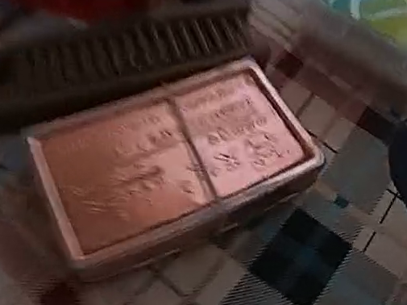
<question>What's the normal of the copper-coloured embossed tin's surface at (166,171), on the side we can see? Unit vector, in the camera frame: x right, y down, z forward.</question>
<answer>[0.14, -0.42, -0.90]</answer>
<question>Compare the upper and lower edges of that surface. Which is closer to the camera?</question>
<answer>The lower edge.</answer>
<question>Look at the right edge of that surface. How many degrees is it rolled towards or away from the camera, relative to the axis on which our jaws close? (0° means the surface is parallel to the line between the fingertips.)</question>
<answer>Away from the camera by 6 degrees.</answer>
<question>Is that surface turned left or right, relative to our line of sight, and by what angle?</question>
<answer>Right by 5 degrees.</answer>
